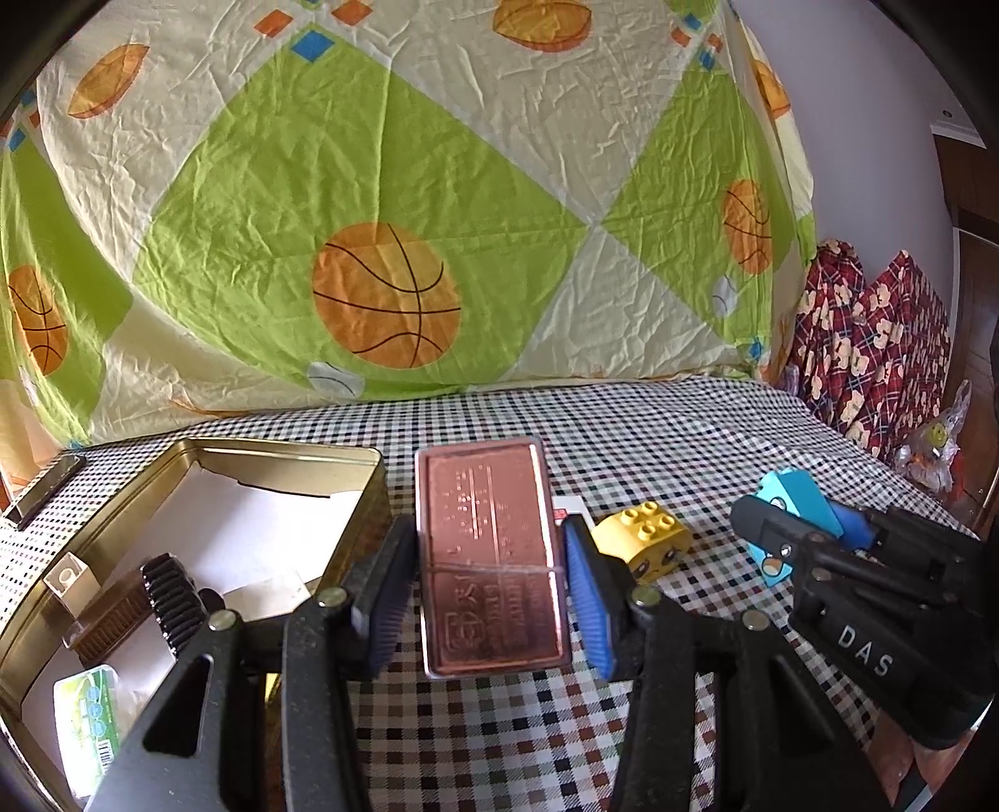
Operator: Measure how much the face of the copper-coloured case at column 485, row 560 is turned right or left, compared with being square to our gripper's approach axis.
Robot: 4° left
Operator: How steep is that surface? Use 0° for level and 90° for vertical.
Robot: 33°
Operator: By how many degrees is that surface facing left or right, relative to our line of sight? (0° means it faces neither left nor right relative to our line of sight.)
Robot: 2° left
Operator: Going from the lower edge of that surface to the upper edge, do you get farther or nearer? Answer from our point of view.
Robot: Farther
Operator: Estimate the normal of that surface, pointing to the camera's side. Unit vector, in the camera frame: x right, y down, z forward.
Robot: (0.00, -0.54, -0.84)
